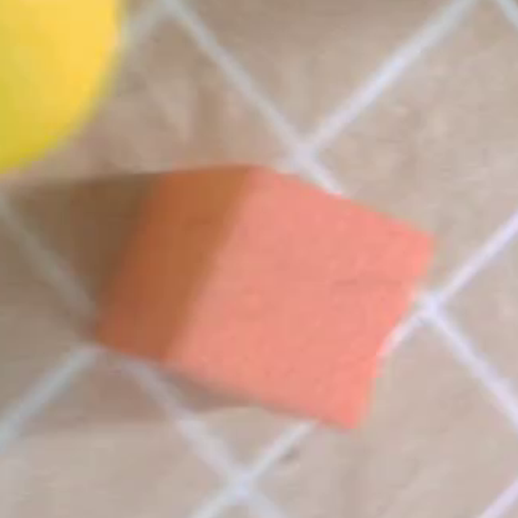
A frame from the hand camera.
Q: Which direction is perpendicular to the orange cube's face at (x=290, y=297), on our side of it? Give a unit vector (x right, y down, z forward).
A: x=0.44, y=-0.01, z=-0.90
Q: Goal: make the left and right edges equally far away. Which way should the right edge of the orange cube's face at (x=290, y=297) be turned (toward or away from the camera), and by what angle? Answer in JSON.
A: {"turn": "toward", "degrees": 27}
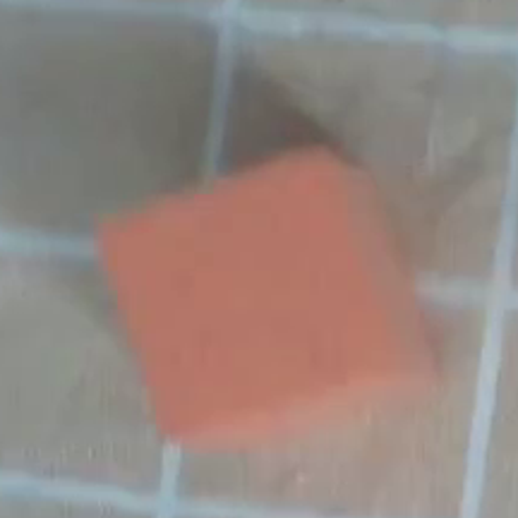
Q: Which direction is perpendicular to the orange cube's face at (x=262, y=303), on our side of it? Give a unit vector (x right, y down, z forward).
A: x=-0.26, y=-0.11, z=-0.96
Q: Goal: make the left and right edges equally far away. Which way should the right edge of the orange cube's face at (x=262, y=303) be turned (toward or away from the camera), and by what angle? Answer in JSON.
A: {"turn": "away", "degrees": 15}
